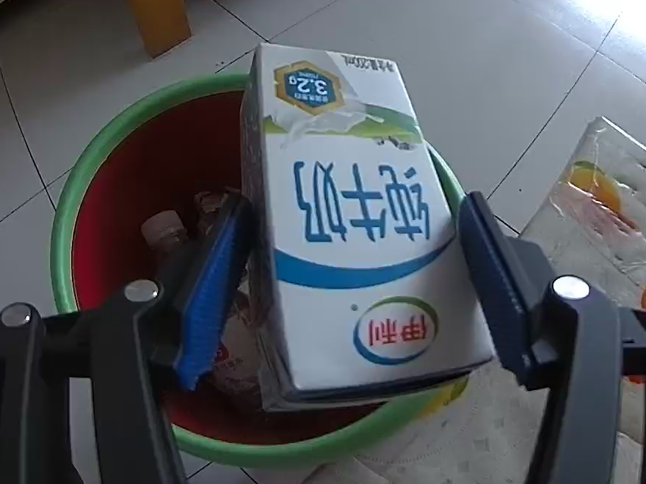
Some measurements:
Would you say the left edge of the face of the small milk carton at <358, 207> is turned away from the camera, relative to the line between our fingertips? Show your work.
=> Normal (right, down, forward): x=0.26, y=-0.45, z=-0.85
Line between the fingertips: x=1.00, y=0.01, z=-0.07
Result: No
